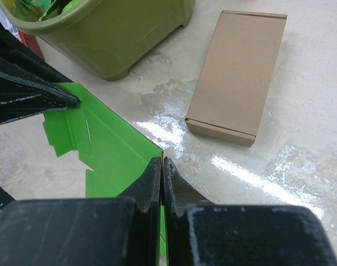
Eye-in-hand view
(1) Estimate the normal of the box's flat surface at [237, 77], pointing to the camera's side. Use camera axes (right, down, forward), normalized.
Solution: x=-0.22, y=-0.26, z=-0.94
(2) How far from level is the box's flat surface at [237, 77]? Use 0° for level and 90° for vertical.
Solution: 0 degrees
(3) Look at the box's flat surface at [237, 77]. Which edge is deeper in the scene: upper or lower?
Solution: the upper edge
